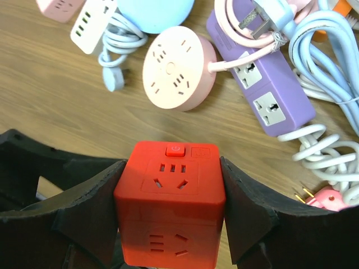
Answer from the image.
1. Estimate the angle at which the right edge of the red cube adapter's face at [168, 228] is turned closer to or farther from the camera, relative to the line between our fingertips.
Closer to the camera by 5 degrees.
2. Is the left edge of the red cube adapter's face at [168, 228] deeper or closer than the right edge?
Deeper.
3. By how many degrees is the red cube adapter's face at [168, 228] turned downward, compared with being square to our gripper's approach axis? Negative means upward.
-24
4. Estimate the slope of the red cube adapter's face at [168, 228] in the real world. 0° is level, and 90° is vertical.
23 degrees.
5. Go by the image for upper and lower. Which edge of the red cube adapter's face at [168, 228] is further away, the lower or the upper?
The lower edge.
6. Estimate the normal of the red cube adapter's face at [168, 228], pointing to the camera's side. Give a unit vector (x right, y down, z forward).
x=-0.08, y=0.44, z=-0.89
